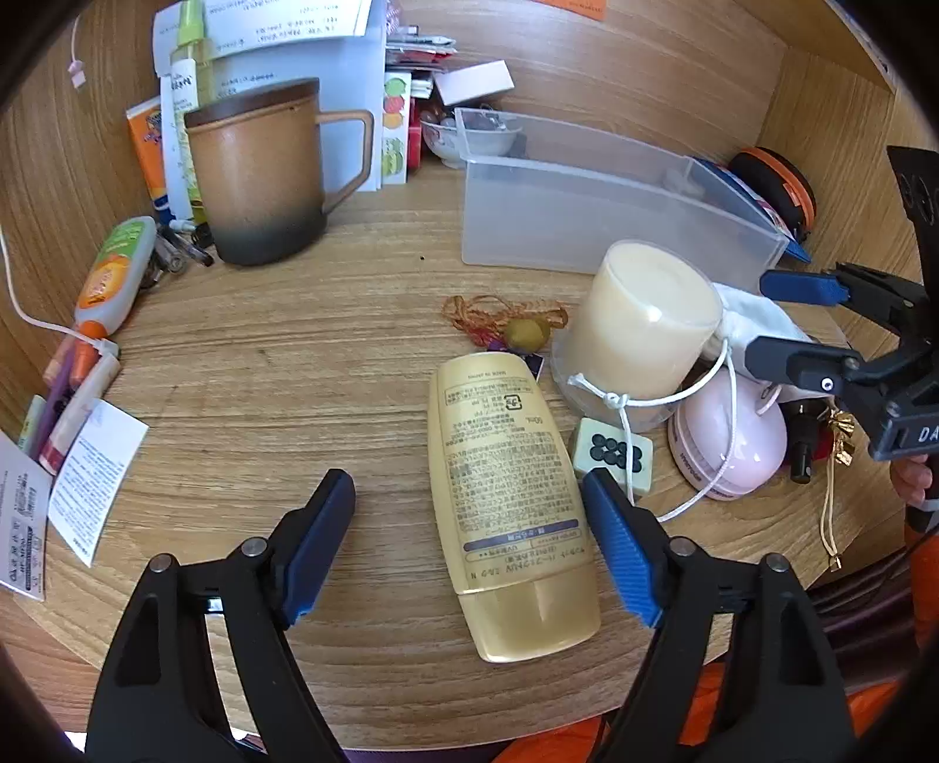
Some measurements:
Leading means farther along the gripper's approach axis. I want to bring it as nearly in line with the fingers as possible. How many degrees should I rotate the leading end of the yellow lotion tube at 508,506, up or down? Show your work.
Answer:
Ends: upper 473,353; lower 541,657
Axis, lower to upper (right, down, forward): [-0.18, -0.83, 0.53]
Fingers: [-0.01, -0.27, 0.96]
Result: turn it 42 deg down
